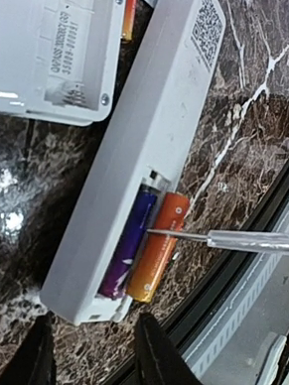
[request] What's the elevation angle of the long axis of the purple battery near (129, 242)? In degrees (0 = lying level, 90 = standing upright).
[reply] 0 degrees
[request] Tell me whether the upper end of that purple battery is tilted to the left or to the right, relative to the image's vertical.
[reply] to the right
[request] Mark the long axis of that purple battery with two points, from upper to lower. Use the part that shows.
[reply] (149, 187) and (108, 297)
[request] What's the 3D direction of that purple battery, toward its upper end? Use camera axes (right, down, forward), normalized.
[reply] [0.33, -0.94, 0.11]
